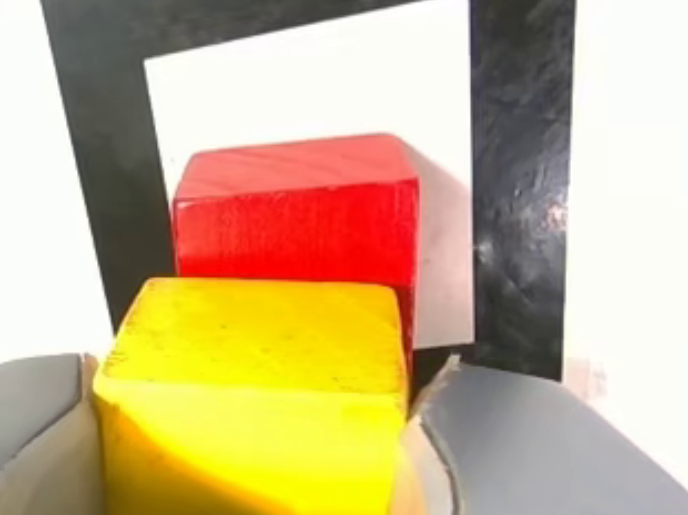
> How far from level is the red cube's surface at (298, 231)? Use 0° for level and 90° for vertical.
6°.
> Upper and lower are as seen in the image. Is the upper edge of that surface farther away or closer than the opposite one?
Closer.
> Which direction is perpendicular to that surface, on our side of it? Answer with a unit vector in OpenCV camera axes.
[0.03, 0.21, -0.98]
